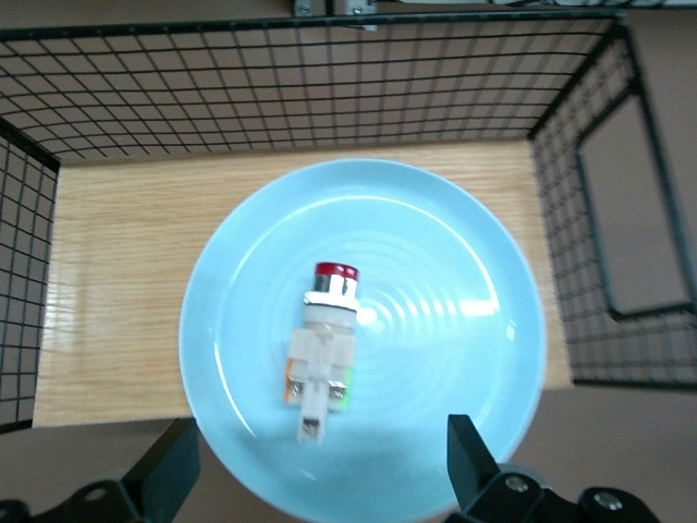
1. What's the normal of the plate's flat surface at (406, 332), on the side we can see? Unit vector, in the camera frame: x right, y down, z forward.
[0.05, -0.24, -0.97]
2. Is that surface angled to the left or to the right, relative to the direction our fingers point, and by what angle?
to the right by 4°
